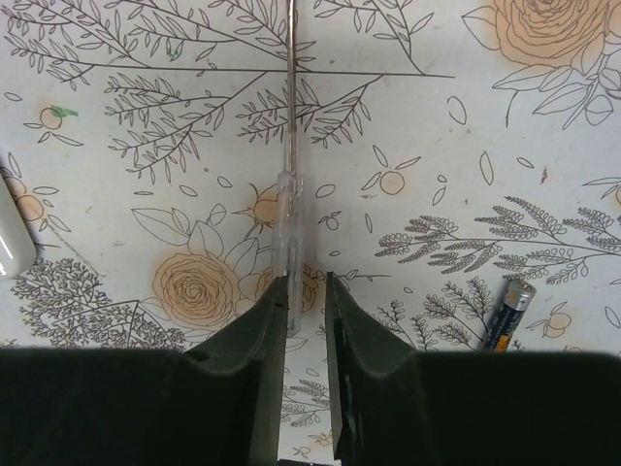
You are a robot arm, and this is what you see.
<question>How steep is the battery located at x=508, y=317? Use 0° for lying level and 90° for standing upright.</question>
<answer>0 deg</answer>
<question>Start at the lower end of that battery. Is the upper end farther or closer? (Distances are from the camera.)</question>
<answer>Closer</answer>
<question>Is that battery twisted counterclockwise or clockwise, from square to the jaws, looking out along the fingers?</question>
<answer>CW</answer>
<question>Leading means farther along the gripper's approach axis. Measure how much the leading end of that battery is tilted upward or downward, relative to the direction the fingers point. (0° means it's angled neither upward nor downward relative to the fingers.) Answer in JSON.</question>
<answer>{"direction": "up", "degrees": 65}</answer>
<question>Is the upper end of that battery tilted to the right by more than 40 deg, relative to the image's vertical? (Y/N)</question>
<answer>N</answer>
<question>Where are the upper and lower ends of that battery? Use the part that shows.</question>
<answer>x=526, y=281 and x=490, y=352</answer>
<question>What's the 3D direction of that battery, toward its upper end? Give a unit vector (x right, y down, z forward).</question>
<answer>(0.19, -0.89, -0.41)</answer>
